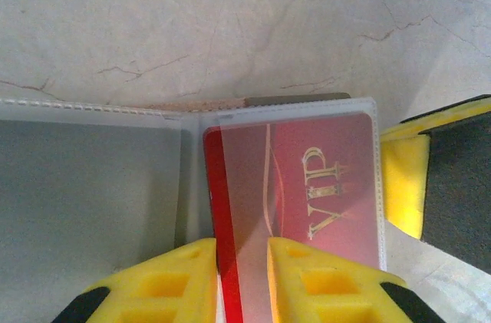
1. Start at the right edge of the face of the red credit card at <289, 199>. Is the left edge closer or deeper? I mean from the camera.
Closer.
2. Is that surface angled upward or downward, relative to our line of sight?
Downward.
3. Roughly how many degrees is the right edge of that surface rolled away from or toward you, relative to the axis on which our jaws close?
18 deg away from me.
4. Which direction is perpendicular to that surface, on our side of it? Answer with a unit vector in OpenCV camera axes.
(0.33, 0.11, -0.94)
